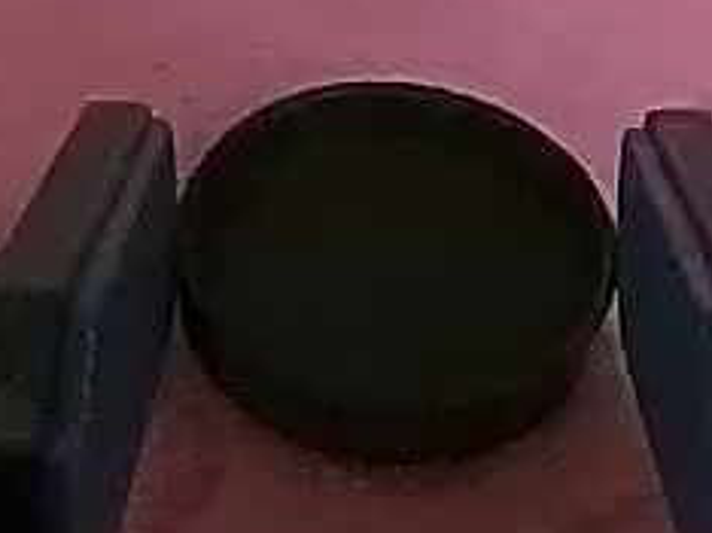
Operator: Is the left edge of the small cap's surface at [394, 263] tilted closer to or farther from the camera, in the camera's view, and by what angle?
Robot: closer to the camera by 5 degrees
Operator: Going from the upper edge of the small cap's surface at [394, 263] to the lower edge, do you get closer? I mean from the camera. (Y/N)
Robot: Y
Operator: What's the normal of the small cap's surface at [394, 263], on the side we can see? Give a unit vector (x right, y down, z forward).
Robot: x=0.06, y=-0.62, z=-0.78
